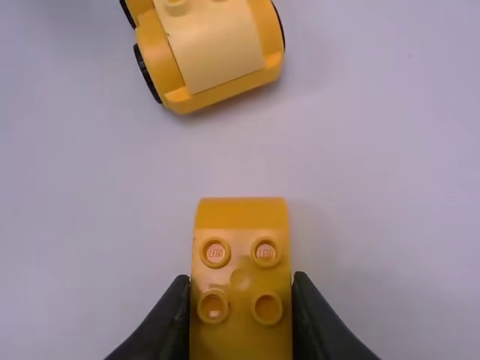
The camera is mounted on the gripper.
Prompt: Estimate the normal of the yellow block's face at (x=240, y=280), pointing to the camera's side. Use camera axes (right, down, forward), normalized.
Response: [-0.06, -0.31, -0.95]

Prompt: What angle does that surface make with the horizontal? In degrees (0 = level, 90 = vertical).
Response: 2 degrees

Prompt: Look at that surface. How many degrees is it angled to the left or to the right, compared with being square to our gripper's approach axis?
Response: 3 degrees left

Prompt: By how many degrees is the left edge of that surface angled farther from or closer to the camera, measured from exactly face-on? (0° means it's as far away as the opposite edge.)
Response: 3 degrees farther

